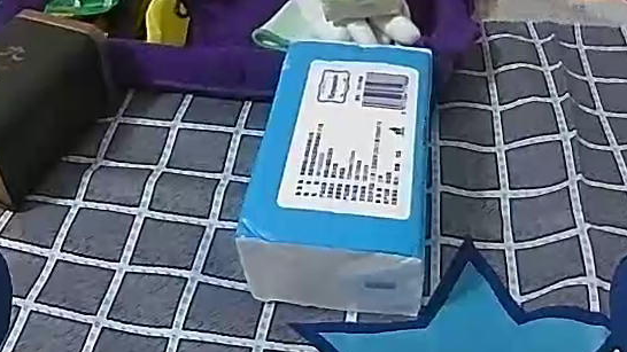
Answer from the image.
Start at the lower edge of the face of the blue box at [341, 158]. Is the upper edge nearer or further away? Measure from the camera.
further away
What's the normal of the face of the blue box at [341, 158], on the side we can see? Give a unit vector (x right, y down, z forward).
x=-0.02, y=-0.67, z=-0.75
